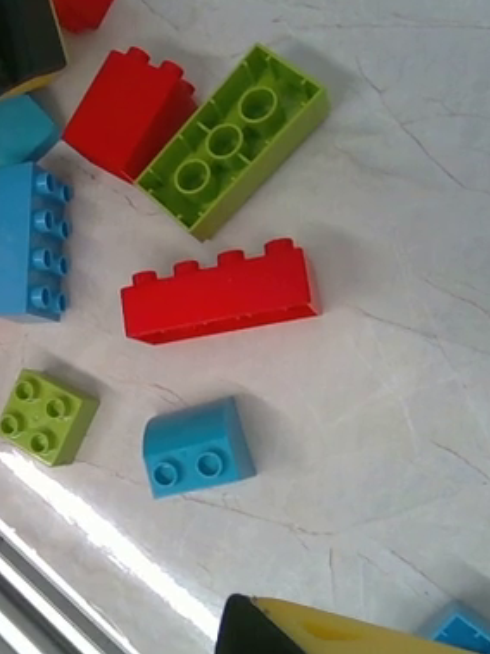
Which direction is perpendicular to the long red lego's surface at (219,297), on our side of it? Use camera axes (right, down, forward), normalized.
[-0.20, -0.13, -0.97]
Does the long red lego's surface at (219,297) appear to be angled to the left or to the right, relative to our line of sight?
left
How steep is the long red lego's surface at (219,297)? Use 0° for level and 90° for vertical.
1°
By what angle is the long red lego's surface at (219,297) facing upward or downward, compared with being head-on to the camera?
up by 10°
